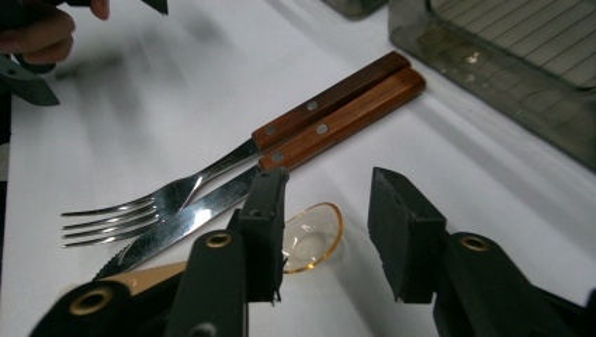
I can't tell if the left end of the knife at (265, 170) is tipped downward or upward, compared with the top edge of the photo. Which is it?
down

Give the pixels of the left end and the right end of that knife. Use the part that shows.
(94, 277) and (420, 74)

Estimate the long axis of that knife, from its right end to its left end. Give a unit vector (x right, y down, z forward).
(-0.85, 0.53, -0.04)

